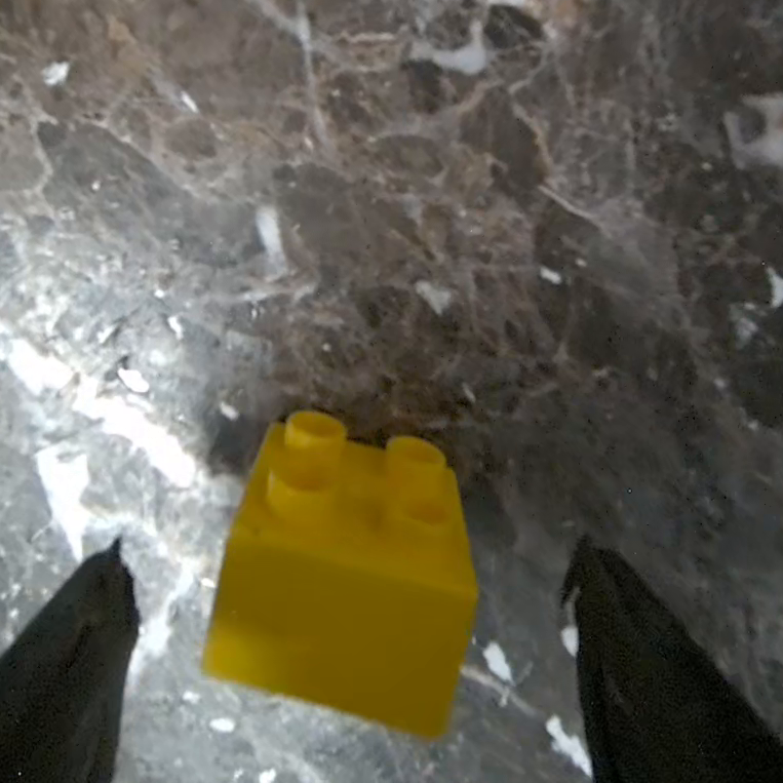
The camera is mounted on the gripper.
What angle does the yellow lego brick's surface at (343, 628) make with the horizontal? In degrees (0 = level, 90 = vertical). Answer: 1 degree
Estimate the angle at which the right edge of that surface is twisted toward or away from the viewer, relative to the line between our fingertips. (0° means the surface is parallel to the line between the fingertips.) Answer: 3 degrees toward
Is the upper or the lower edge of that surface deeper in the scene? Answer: lower
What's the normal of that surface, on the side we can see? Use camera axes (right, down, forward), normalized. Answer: x=0.01, y=0.34, z=-0.94
